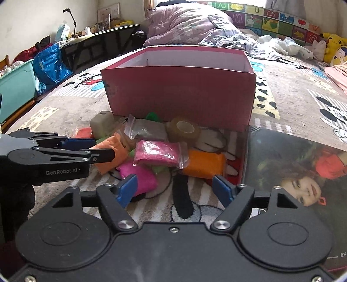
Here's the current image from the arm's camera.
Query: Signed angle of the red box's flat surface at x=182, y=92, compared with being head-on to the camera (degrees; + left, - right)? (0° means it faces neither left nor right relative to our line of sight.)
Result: 17
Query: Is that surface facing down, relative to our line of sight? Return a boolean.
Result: True
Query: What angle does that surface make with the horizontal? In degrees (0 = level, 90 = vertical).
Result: 90°.
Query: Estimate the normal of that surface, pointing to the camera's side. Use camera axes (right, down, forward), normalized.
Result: [-0.32, 0.66, -0.69]
